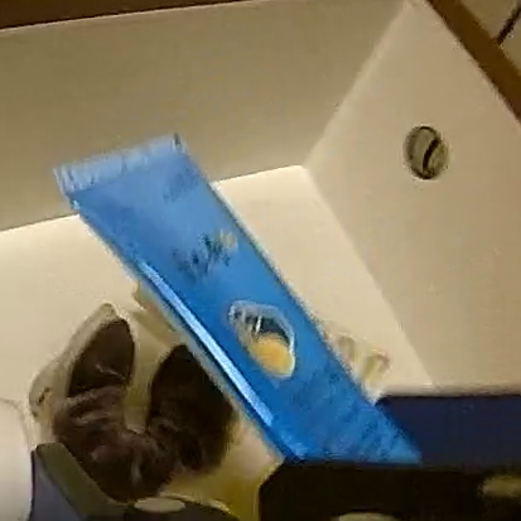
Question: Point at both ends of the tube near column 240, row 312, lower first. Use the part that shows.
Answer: column 381, row 492 and column 91, row 137

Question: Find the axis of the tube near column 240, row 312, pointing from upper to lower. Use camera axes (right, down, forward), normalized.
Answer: (0.65, 0.75, -0.09)

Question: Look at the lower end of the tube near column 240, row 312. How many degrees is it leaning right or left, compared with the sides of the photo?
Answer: right by 39°

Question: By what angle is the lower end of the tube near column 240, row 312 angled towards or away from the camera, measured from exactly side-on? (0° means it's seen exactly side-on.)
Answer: towards the camera by 4°

